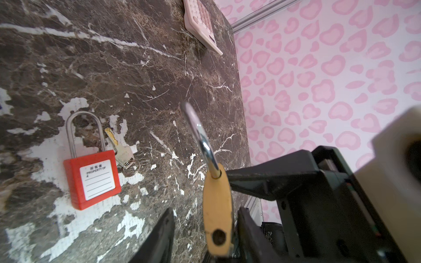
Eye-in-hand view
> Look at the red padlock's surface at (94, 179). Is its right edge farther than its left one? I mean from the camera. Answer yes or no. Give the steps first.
Normal (right, down, forward): (0.86, -0.14, -0.50)
Result: Yes.
